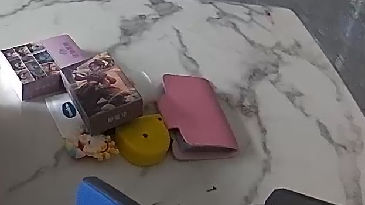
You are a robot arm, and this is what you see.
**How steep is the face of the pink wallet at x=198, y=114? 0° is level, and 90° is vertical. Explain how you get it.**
Normal (right, down, forward): x=0.36, y=-0.71, z=-0.61
Up: x=0.28, y=-0.71, z=-0.64
Result: 5 degrees

